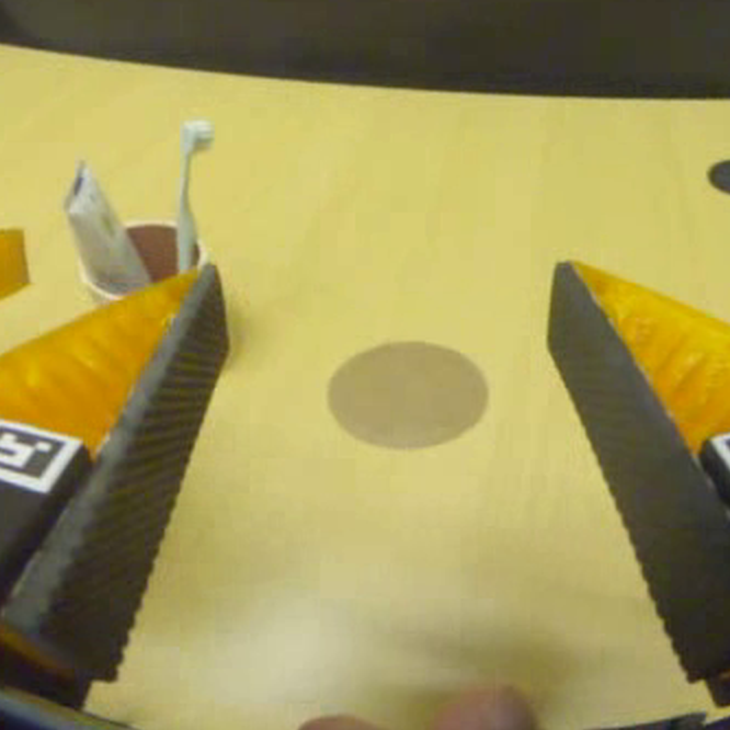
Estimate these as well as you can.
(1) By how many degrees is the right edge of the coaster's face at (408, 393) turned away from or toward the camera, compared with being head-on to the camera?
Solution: 1 degree toward the camera
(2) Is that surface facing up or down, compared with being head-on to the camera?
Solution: up
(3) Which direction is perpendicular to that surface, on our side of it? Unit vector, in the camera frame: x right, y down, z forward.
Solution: (-0.05, -0.57, -0.82)
